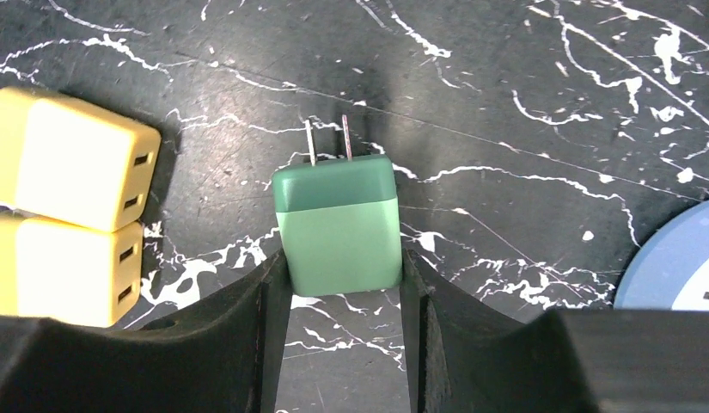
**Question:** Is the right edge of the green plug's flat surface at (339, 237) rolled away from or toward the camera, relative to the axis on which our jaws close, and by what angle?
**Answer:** toward the camera by 1 degree

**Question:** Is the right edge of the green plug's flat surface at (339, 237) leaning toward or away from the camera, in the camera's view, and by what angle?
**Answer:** toward the camera by 4 degrees

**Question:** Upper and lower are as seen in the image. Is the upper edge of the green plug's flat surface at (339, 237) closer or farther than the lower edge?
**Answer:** closer

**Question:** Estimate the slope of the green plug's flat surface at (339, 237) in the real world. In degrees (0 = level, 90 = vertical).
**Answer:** 3 degrees

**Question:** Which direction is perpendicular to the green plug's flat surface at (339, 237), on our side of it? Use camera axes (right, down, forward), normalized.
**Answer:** x=-0.02, y=0.29, z=-0.96

